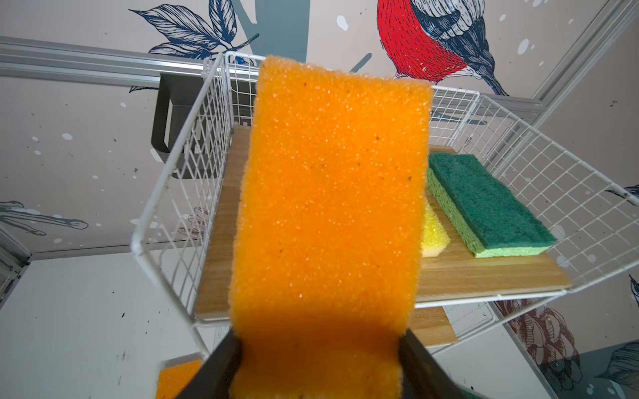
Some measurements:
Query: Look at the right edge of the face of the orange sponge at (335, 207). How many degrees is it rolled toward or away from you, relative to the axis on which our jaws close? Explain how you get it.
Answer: Normal (right, down, forward): x=0.05, y=-0.04, z=-1.00
Line between the fingertips: x=1.00, y=0.00, z=0.02
Result: 2 deg away
